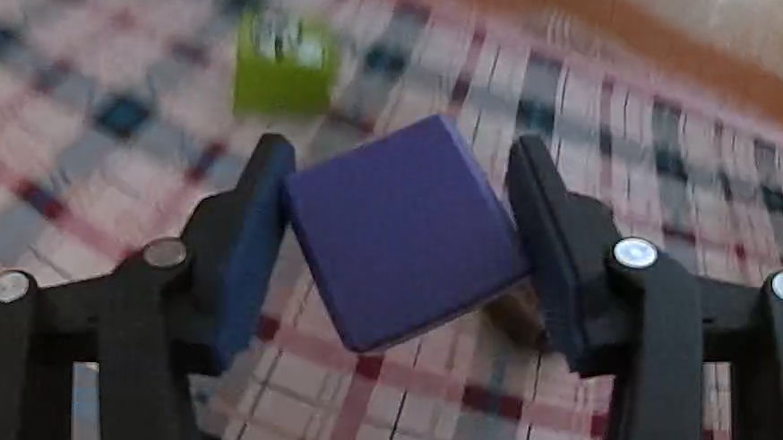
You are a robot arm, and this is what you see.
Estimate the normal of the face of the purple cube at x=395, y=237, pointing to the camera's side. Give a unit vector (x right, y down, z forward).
x=-0.05, y=-0.31, z=-0.95
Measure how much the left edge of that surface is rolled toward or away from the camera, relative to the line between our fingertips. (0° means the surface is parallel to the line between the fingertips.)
3 degrees away
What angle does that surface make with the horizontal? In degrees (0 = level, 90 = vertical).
25 degrees
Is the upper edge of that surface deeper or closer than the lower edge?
deeper
